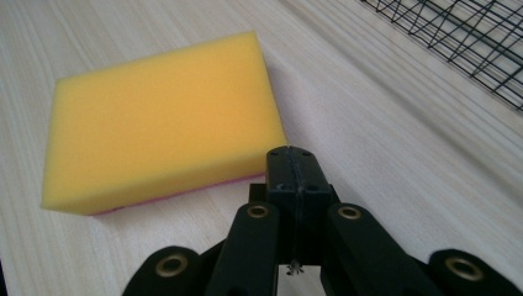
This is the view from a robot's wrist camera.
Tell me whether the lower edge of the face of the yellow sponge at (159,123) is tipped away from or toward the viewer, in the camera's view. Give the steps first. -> Normal (right, down, forward): (-0.12, -0.37, -0.92)
Result: Toward the viewer
